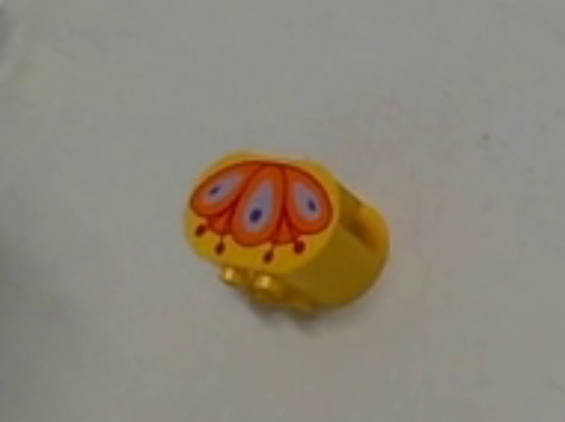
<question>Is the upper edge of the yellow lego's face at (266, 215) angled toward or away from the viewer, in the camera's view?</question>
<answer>Away.</answer>
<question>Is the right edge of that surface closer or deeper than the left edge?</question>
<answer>Closer.</answer>
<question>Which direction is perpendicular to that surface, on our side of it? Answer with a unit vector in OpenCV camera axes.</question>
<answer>(-0.56, -0.39, -0.73)</answer>
